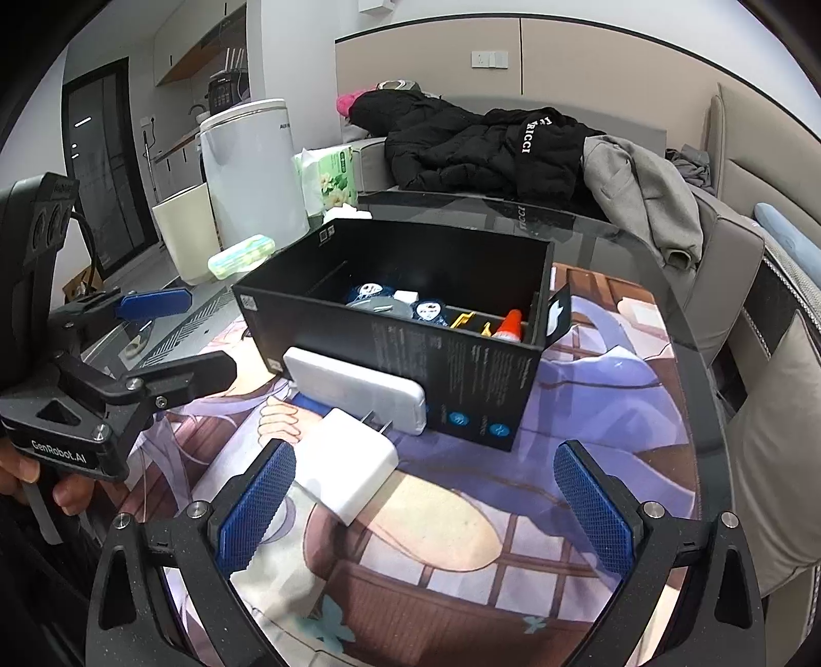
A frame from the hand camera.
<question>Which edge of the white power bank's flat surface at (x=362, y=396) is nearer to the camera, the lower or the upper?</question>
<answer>the upper edge</answer>
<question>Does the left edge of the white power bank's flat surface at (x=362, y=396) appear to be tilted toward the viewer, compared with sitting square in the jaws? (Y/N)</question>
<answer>N</answer>
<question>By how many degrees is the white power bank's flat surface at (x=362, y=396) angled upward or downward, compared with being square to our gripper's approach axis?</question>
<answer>28 degrees downward</answer>
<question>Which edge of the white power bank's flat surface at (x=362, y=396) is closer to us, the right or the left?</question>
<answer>the right edge</answer>
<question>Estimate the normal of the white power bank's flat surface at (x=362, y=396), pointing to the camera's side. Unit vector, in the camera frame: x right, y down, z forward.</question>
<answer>(-0.39, 0.58, -0.72)</answer>
